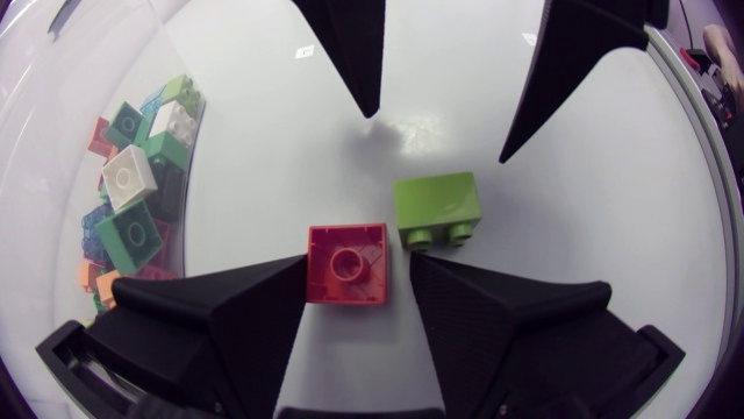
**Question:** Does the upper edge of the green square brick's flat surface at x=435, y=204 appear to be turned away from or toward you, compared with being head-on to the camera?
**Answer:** Away

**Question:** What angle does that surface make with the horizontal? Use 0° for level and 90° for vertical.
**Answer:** 1°

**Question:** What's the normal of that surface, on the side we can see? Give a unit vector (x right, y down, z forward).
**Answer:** [-0.14, -0.31, -0.94]

